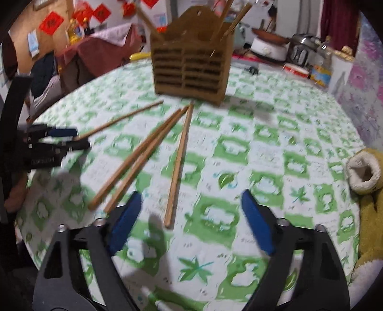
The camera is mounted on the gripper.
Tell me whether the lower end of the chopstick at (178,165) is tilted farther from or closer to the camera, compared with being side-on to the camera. closer
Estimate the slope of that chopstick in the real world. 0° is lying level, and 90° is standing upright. 1°
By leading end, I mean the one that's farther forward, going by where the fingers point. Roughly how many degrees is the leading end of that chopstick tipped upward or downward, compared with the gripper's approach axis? up by 32°
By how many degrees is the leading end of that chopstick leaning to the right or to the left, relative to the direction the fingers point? right by 7°
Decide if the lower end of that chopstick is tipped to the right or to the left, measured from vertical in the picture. left
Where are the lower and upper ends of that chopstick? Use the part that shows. (166,227) and (191,103)
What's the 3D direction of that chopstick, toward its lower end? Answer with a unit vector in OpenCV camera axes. [-0.10, 0.74, -0.67]
